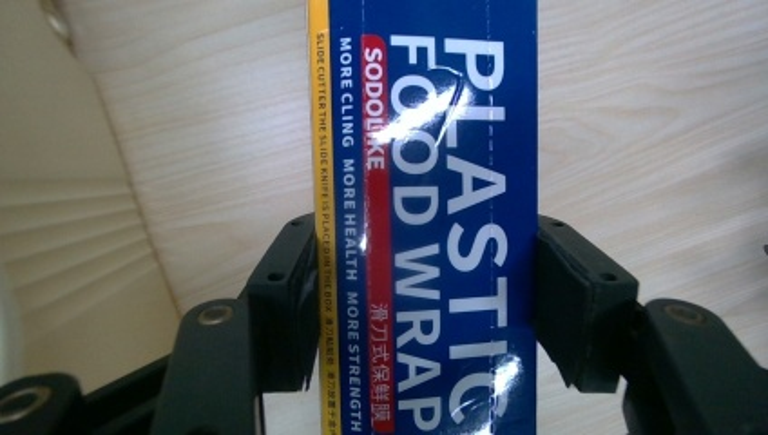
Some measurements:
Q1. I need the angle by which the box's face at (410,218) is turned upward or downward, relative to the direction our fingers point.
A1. upward by 15 degrees

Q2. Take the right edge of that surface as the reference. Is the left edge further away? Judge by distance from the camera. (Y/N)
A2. N

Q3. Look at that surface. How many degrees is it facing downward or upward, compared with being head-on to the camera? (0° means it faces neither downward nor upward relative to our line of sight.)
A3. downward by 3 degrees

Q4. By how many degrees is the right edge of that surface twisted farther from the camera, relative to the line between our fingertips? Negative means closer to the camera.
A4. 6

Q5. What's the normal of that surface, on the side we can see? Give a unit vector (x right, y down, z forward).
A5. x=0.10, y=0.05, z=-0.99

